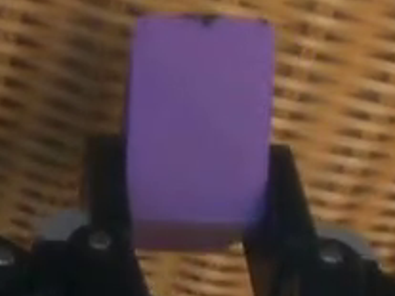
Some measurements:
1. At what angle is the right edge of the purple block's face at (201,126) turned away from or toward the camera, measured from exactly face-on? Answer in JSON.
{"direction": "away", "degrees": 8}
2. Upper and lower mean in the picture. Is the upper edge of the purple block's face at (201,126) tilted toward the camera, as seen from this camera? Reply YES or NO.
NO
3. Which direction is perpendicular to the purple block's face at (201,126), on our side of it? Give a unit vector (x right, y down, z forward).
[0.13, -0.20, -0.97]
